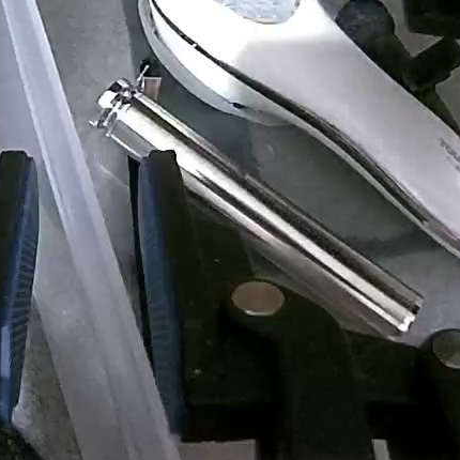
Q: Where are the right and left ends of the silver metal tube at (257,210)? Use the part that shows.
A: (411,325) and (104,91)
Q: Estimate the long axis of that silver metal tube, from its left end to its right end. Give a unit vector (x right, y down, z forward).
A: [0.78, 0.62, 0.05]
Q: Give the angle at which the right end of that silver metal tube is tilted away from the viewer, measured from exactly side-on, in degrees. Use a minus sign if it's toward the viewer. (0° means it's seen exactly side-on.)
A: 4
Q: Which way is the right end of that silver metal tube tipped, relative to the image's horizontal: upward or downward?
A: Downward
